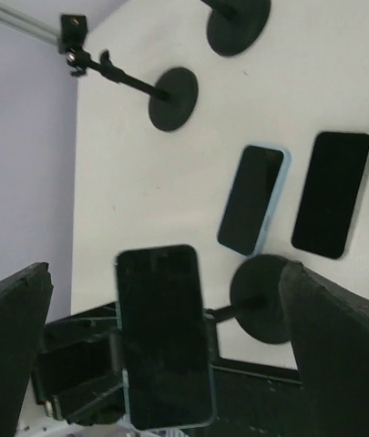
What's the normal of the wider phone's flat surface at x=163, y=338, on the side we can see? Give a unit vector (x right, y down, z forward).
(0.03, -0.12, -0.99)
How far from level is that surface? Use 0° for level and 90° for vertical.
46°
